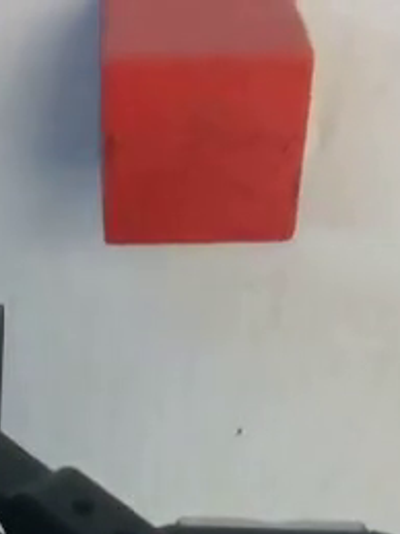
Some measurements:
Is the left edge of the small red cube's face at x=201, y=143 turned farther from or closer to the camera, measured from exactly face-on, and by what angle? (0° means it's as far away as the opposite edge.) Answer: 2° closer
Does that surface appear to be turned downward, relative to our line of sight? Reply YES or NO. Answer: YES
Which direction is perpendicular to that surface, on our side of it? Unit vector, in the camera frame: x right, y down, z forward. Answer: [0.04, 0.54, -0.84]
